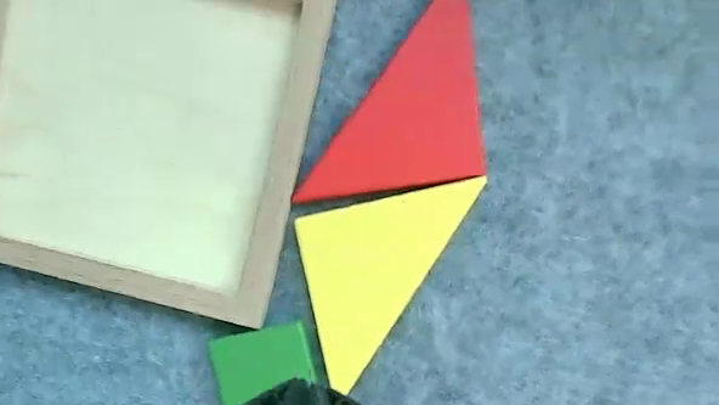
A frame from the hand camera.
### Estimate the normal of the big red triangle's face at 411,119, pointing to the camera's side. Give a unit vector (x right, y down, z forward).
(0.00, -0.07, -1.00)

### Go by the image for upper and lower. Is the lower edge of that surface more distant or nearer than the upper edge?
nearer

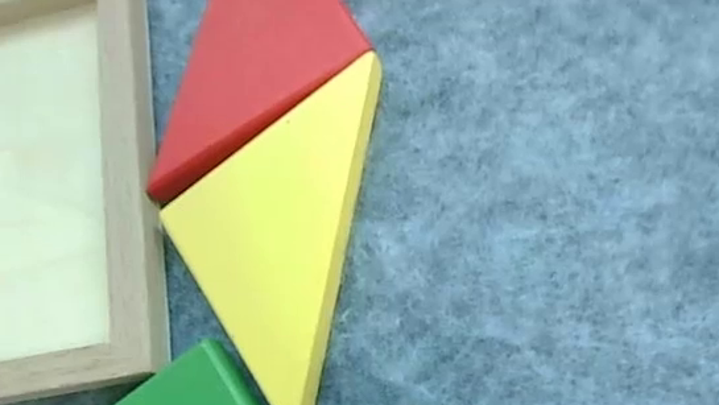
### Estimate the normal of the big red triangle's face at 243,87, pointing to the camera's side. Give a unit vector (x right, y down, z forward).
(-0.27, -0.35, -0.89)

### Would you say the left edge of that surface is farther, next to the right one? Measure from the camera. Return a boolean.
true

